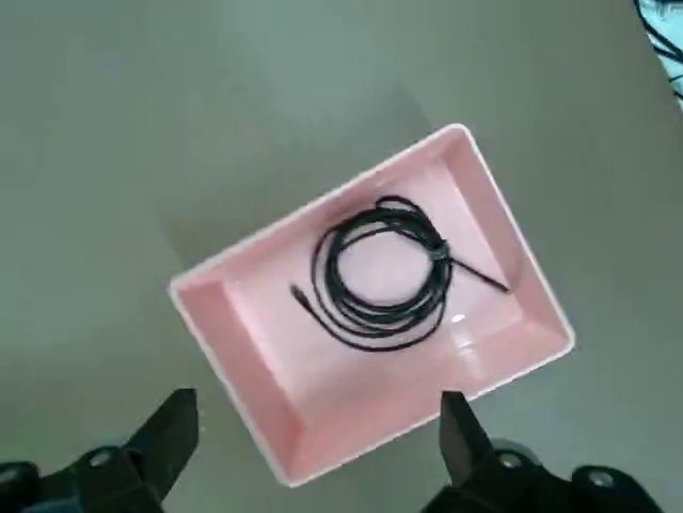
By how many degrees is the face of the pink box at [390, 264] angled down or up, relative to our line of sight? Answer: down by 6 degrees
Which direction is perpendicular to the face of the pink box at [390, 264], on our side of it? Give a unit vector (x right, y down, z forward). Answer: x=-0.07, y=0.08, z=-0.99
